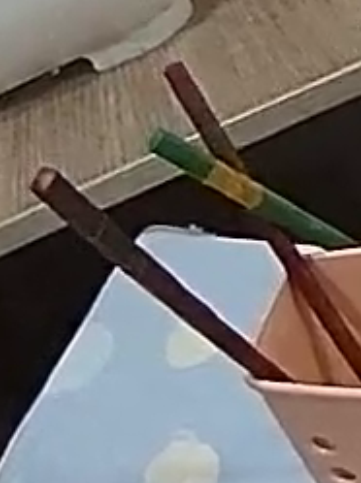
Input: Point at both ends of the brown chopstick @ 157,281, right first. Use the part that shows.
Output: 282,383 and 35,175
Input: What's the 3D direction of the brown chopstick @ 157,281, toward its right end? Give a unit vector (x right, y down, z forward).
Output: (0.59, 0.52, 0.62)
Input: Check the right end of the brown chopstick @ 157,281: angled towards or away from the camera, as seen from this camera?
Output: away
